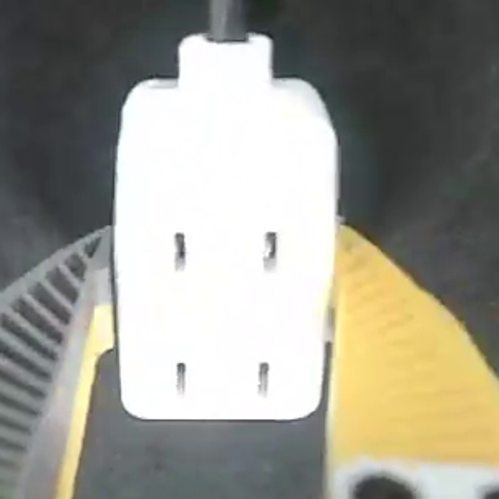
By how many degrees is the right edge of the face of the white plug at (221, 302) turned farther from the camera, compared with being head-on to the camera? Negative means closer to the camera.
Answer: 4
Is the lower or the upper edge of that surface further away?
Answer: lower
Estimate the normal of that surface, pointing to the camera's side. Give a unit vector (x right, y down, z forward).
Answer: (0.10, 0.50, -0.86)
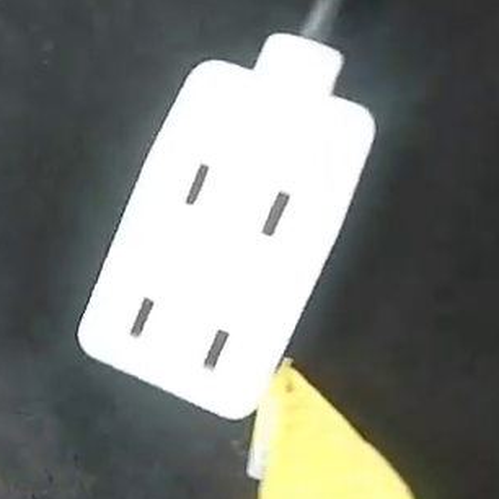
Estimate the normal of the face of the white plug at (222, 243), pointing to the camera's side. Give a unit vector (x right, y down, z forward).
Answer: (0.13, 0.05, -0.99)
